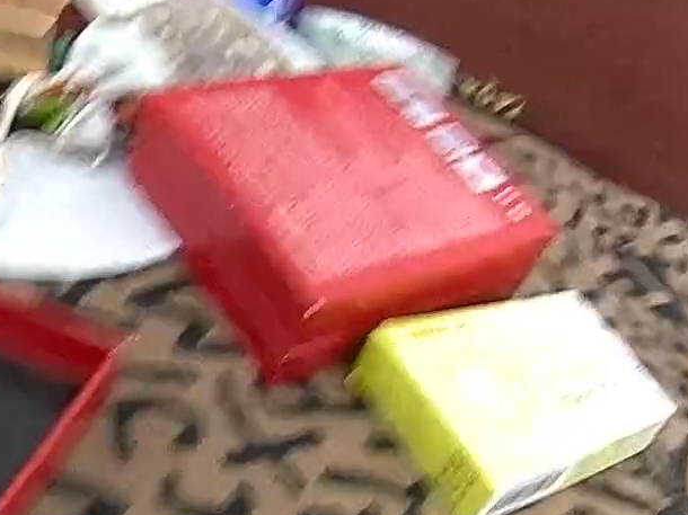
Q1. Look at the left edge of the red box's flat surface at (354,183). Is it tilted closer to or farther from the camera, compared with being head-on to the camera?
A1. closer

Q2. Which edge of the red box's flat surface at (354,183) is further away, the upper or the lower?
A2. upper

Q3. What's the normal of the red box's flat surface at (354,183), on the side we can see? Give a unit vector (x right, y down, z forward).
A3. x=0.39, y=-0.67, z=-0.63

